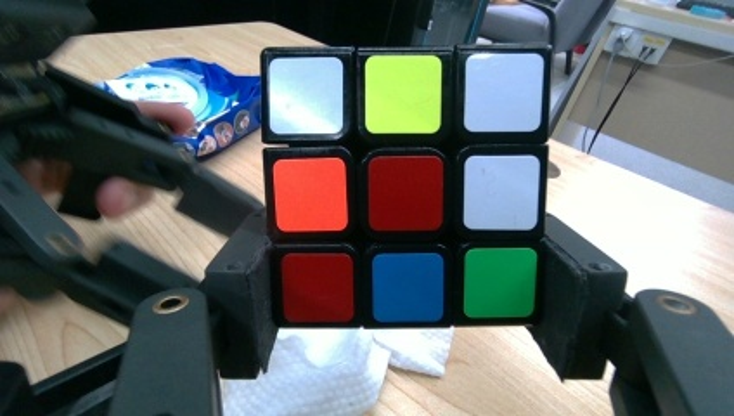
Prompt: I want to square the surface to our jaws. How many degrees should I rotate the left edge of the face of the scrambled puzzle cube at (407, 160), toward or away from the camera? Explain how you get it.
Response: Normal (right, down, forward): (-0.03, 0.12, -0.99)
Line between the fingertips: (1.00, 0.01, 0.01)
Result: Turn it 2 degrees toward the camera.

